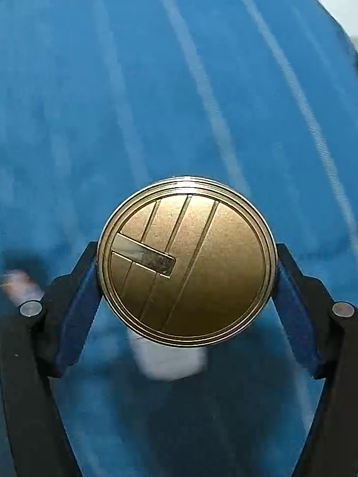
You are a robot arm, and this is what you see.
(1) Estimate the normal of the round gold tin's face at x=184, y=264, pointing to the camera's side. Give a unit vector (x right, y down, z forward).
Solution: [-0.08, 0.10, -0.99]
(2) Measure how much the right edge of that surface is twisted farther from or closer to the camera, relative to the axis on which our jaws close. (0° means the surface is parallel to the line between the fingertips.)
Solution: 3 deg closer.
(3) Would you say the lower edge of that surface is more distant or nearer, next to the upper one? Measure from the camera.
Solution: More distant.
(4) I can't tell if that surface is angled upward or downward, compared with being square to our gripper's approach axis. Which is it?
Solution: Up.
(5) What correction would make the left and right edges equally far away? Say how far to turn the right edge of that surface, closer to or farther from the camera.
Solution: Turn it 3 deg farther from the camera.
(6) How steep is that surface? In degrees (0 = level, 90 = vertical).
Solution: 8 deg.
